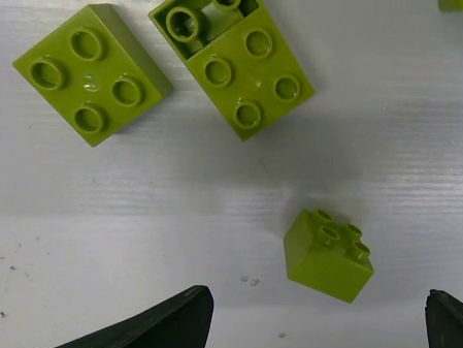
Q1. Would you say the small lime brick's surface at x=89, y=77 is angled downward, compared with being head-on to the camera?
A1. yes

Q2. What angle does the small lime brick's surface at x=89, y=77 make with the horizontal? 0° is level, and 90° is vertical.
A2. 3 degrees

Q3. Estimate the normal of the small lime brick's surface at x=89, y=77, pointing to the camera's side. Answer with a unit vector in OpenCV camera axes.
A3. [-0.01, 0.34, -0.94]

